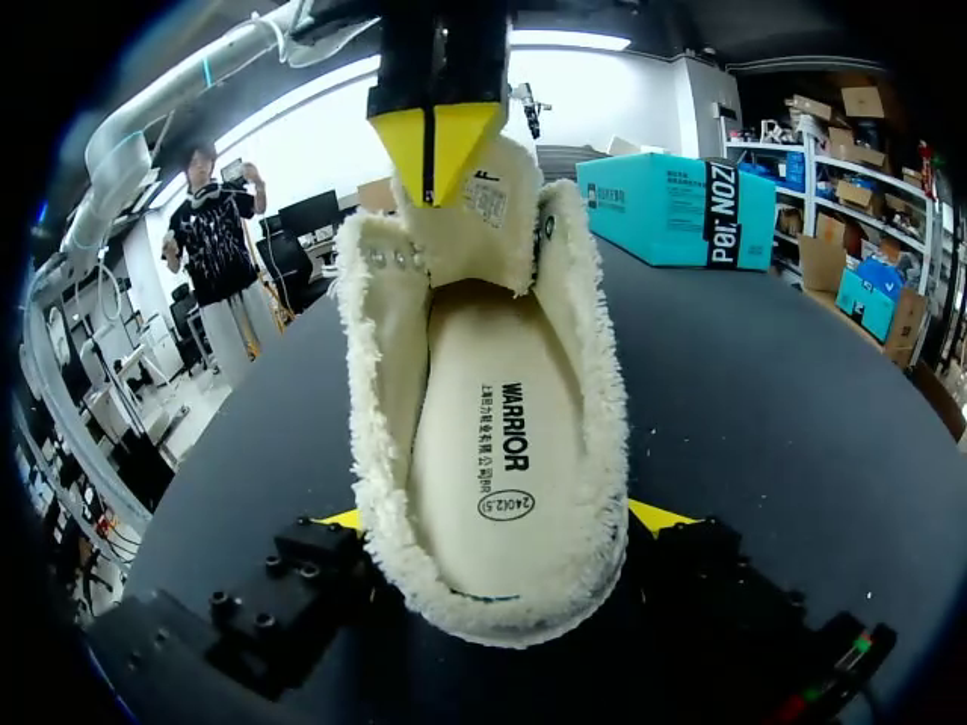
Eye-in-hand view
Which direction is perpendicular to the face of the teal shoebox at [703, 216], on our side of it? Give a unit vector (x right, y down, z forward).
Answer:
[-0.02, 0.55, -0.84]
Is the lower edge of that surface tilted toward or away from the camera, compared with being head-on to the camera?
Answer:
away
